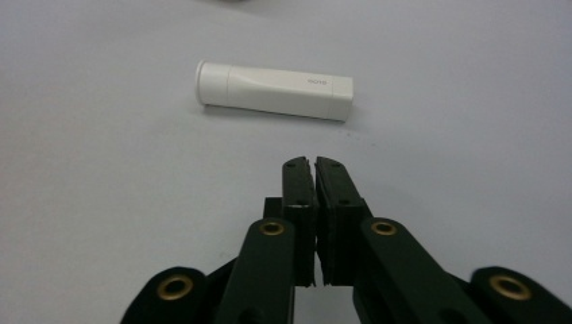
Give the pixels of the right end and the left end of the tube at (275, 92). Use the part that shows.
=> (352, 101) and (195, 82)
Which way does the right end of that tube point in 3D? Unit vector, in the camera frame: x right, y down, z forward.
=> x=0.99, y=0.13, z=-0.04
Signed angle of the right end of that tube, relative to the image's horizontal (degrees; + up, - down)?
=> -7
